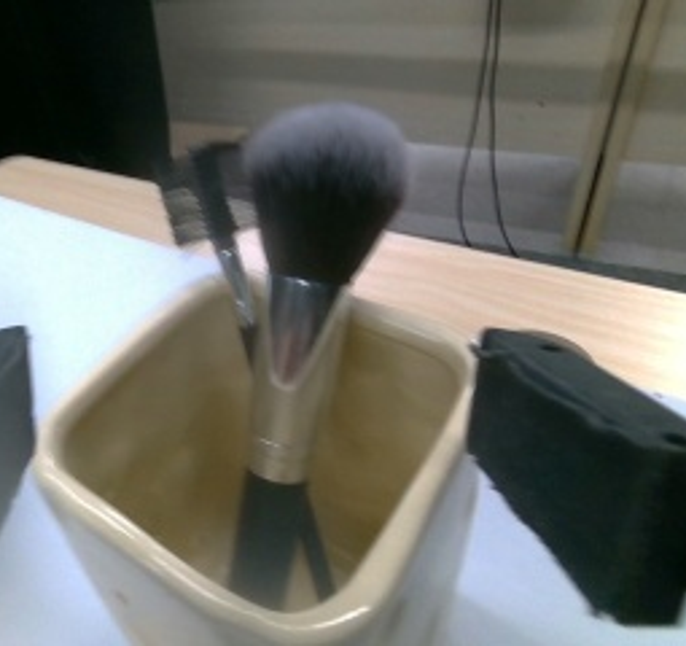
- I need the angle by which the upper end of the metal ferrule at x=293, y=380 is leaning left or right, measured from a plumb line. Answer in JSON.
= {"direction": "right", "degrees": 18}
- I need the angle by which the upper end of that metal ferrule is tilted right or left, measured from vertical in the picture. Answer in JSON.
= {"direction": "right", "degrees": 11}
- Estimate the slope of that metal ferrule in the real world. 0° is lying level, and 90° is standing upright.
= 61 degrees.
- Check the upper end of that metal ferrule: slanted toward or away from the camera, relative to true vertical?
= Away.
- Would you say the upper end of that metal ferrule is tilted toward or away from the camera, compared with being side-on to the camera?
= Toward.
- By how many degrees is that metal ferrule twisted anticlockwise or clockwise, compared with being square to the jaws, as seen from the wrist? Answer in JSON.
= {"direction": "clockwise", "degrees": 8}
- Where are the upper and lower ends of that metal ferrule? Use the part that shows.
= x=312, y=281 and x=272, y=480
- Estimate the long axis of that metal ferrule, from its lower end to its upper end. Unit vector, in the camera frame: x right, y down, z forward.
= x=0.20, y=-0.95, z=-0.24
